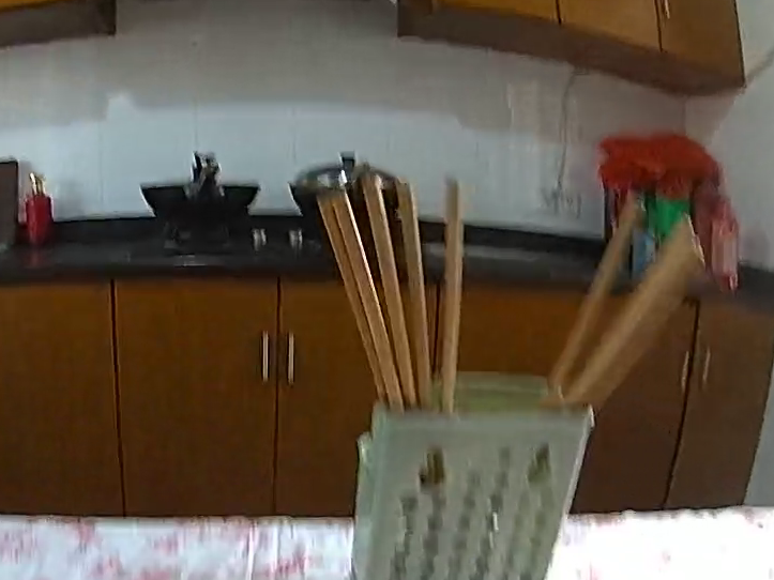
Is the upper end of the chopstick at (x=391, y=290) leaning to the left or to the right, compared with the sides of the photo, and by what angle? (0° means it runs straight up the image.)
10° left
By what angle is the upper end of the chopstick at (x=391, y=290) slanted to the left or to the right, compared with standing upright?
12° left
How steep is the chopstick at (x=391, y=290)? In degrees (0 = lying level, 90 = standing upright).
70°
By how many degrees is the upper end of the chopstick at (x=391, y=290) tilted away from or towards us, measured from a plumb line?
16° towards
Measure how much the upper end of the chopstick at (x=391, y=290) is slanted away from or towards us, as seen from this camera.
23° towards
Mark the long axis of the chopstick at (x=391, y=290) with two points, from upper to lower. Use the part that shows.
(x=368, y=174) and (x=409, y=407)
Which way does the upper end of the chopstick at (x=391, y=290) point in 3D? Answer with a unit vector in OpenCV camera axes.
x=-0.15, y=-0.91, z=-0.38
